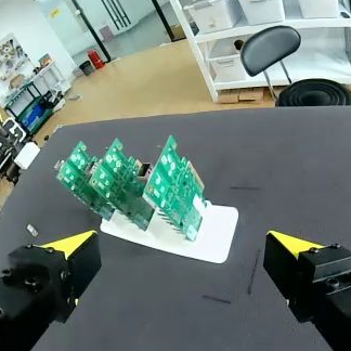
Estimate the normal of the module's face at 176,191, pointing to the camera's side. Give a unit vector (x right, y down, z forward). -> x=0.85, y=0.04, z=-0.53
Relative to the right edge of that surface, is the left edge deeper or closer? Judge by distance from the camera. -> Closer.
